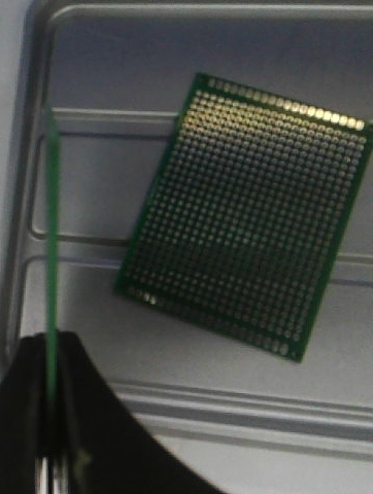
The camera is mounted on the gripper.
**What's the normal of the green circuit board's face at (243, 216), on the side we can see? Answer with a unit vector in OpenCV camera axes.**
[0.14, -0.16, -0.98]

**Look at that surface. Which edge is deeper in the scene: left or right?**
right

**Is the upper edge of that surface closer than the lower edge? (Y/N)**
N

